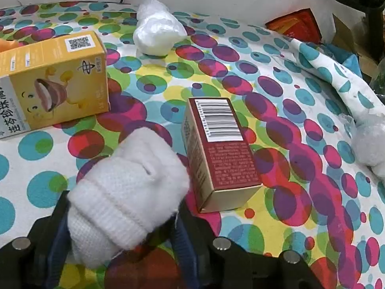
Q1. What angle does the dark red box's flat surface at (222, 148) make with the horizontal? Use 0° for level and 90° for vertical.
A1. 1 deg.

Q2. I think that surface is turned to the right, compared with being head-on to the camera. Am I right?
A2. Yes.

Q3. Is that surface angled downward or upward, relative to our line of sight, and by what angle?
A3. 37 deg upward.

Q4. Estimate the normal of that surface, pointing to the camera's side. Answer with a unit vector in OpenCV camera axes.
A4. [0.21, -0.59, -0.78]

